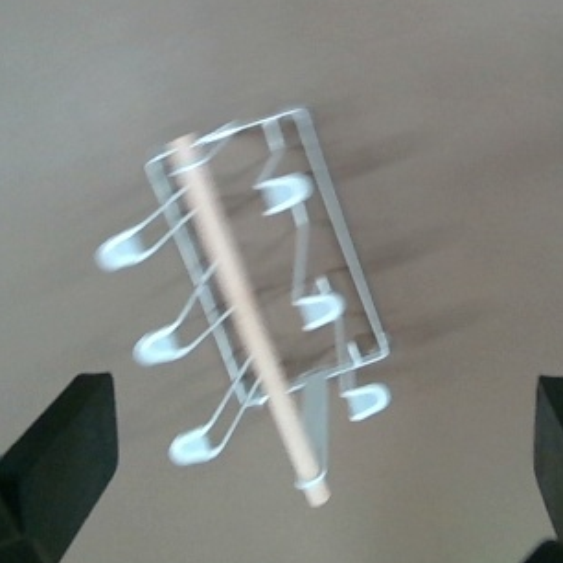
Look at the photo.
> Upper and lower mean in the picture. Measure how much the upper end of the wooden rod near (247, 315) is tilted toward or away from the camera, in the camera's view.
Toward the camera by 18°.
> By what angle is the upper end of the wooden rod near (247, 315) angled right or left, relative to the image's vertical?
Left by 21°.
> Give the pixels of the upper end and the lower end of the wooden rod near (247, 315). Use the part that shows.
(179, 138) and (321, 504)
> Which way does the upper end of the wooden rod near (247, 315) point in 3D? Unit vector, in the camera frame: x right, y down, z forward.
x=-0.35, y=-0.90, z=-0.26
